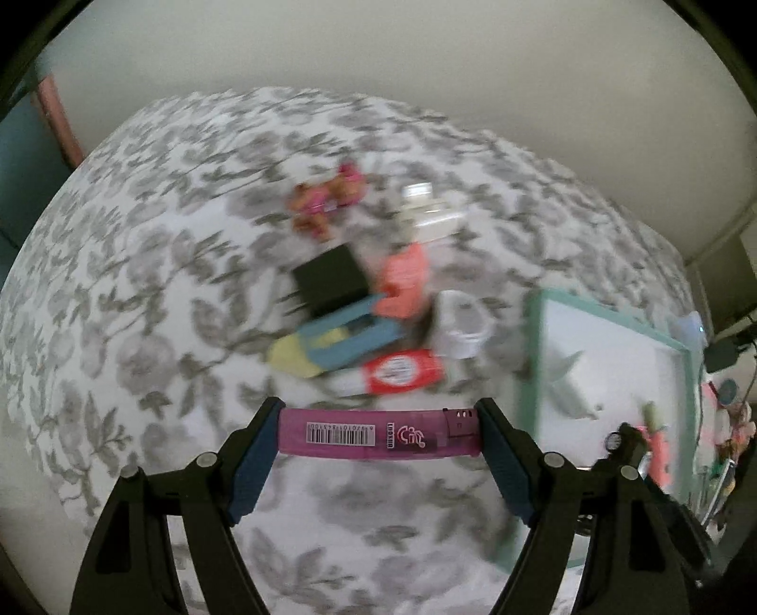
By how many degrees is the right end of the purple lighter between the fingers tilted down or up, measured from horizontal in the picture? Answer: 2° up
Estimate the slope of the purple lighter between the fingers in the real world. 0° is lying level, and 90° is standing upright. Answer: 5°
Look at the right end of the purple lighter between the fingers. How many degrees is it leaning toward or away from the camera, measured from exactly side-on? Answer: 0°
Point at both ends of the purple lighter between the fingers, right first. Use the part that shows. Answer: (481,429) and (276,434)
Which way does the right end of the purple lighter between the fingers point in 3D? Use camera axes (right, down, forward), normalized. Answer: (1.00, -0.03, 0.01)
